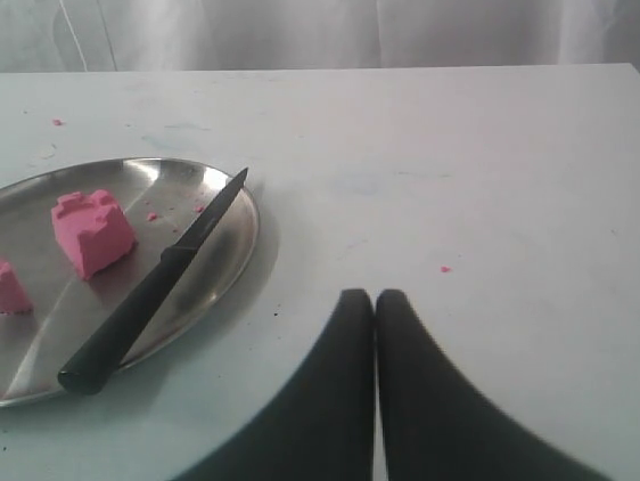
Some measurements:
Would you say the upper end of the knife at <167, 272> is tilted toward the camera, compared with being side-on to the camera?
no

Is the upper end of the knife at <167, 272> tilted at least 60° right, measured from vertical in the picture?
no

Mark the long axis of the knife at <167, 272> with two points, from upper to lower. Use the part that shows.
<247, 169> and <73, 393>

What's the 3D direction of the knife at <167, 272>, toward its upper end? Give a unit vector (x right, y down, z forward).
x=0.22, y=-0.54, z=0.81

